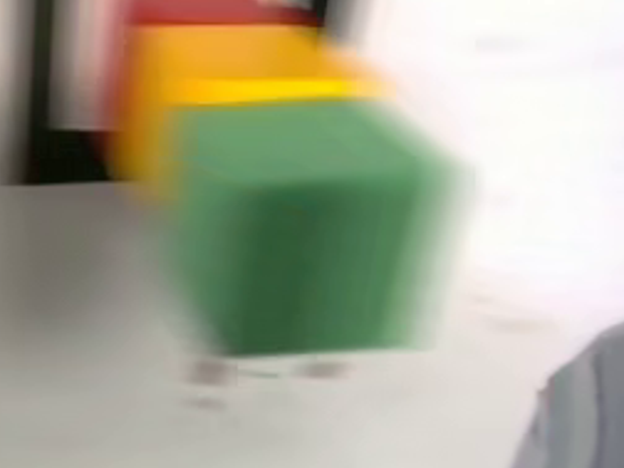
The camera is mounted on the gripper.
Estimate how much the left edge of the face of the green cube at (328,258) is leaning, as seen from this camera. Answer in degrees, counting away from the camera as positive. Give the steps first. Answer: Normal (right, down, forward): x=0.37, y=0.45, z=-0.81
Result: -26
